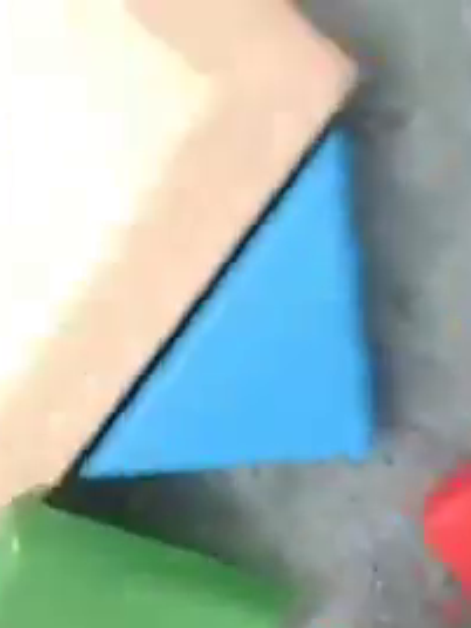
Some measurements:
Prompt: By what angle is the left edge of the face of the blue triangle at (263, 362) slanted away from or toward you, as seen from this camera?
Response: 5° away

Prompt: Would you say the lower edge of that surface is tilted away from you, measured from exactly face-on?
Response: Yes

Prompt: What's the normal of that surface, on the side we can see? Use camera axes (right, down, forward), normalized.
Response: (-0.11, 0.28, -0.95)

